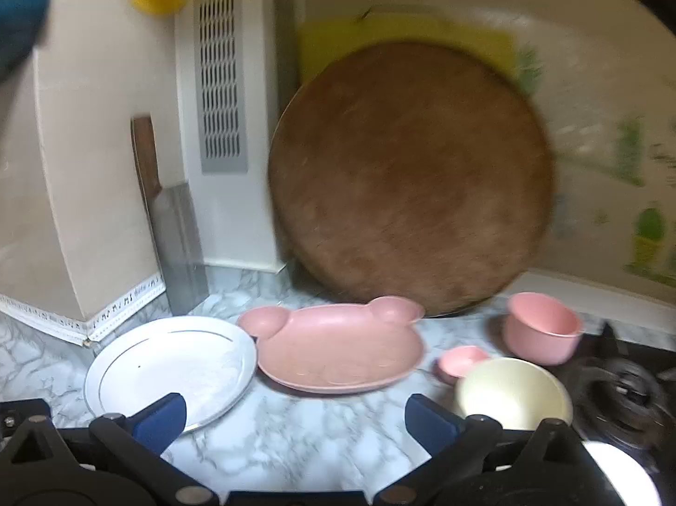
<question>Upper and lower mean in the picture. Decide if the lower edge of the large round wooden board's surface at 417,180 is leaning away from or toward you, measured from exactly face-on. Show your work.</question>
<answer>Normal (right, down, forward): x=-0.15, y=0.40, z=-0.90
Result: away from me</answer>
